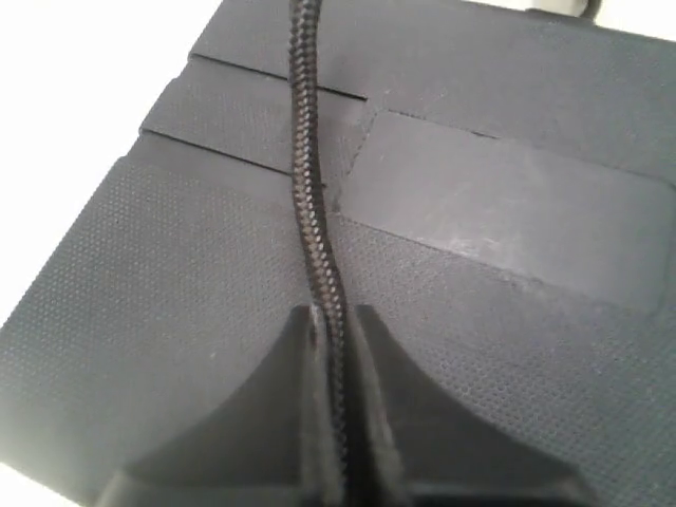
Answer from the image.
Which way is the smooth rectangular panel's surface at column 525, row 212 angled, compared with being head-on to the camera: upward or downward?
up
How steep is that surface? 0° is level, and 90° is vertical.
1°
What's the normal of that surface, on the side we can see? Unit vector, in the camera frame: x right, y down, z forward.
[-0.11, -0.39, -0.91]
